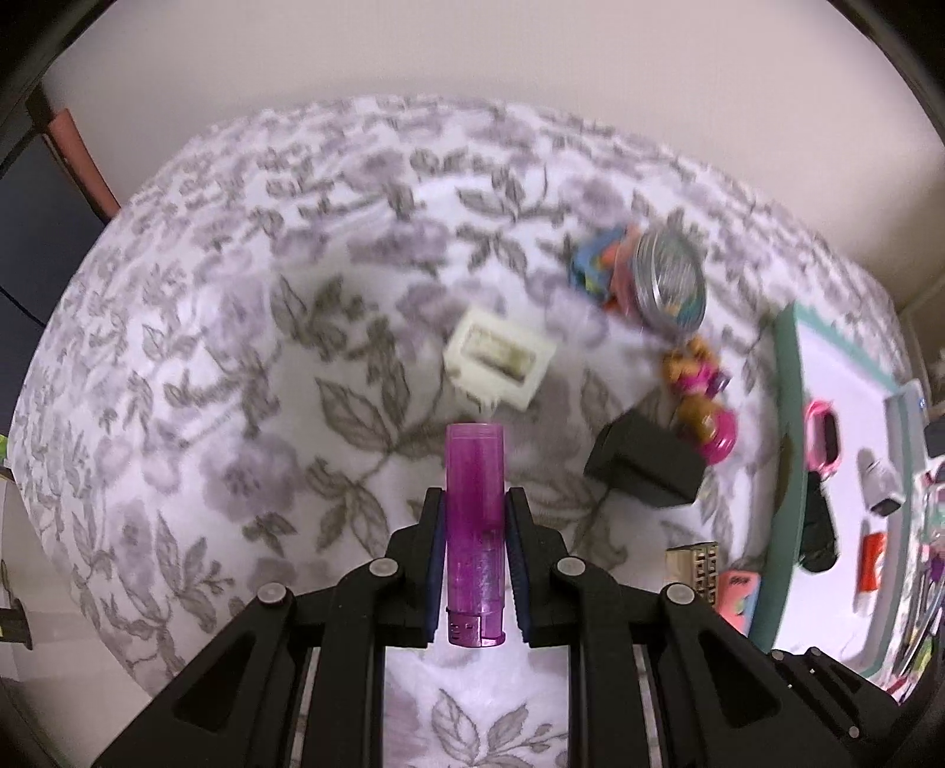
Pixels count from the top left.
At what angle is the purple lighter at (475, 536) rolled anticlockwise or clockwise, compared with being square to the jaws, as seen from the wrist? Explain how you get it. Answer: Ends: upper (474, 423); lower (475, 647)
Axis, lower to upper (right, down, forward): x=0.00, y=-0.97, z=0.23
Fingers: x=-0.02, y=-0.21, z=0.98
Result: 0°
